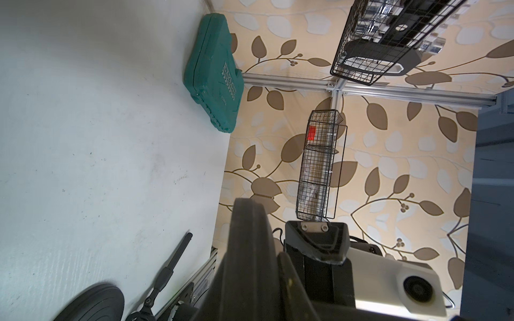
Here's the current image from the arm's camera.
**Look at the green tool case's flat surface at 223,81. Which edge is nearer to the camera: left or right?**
the left edge

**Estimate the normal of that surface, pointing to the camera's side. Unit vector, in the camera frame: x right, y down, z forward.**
(0.97, 0.15, -0.18)

